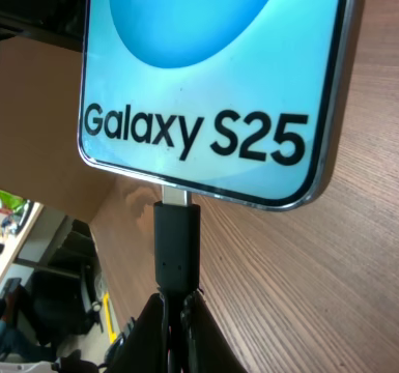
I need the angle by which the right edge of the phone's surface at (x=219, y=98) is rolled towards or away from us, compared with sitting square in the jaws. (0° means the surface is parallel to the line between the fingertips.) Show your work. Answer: Normal (right, down, forward): x=-0.58, y=0.05, z=-0.81
Line between the fingertips: x=1.00, y=0.01, z=0.06
Result: 39 deg towards.
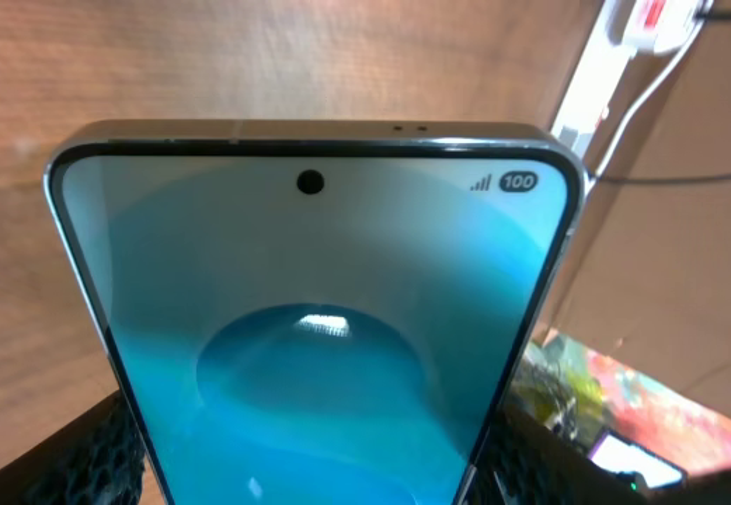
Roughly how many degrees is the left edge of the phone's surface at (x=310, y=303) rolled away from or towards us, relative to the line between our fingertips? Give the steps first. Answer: Normal (right, down, forward): x=0.07, y=0.52, z=-0.85
Line between the fingertips: x=0.99, y=0.01, z=0.12
Result: 2 deg away.
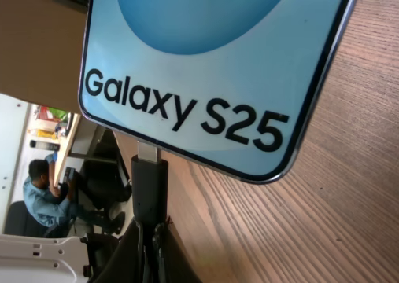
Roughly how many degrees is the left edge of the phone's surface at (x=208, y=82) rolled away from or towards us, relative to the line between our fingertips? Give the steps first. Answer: Normal (right, down, forward): x=-0.38, y=0.09, z=-0.92
Line between the fingertips: x=0.98, y=0.01, z=0.18
Result: 33 deg away.
